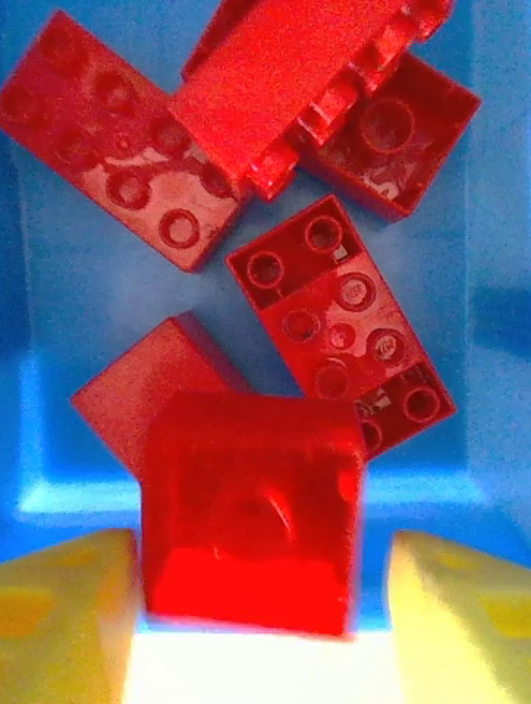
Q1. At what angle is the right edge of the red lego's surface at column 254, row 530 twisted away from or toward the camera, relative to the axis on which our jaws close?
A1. 4 degrees toward the camera

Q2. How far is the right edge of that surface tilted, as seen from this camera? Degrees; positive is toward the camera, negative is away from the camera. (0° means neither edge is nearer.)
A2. 6

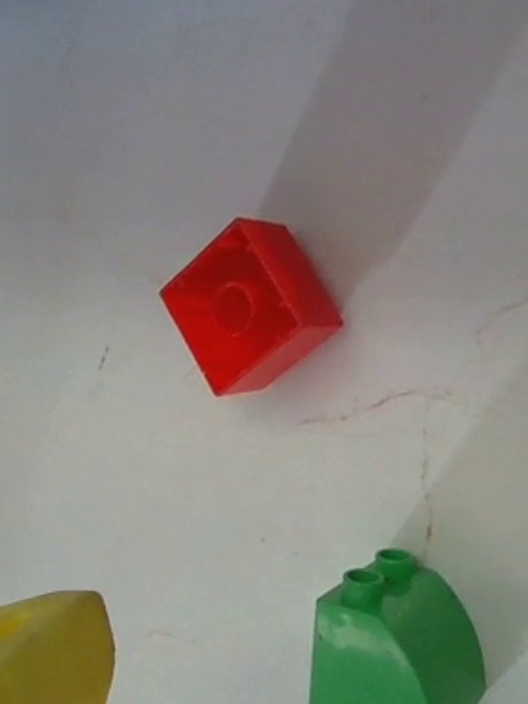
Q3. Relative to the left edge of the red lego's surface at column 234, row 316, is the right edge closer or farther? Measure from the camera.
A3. closer

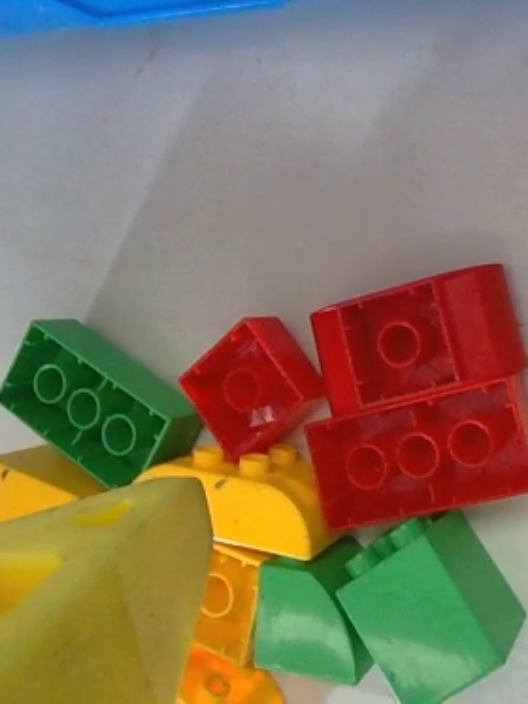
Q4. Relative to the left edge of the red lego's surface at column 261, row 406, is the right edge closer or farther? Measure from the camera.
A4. closer

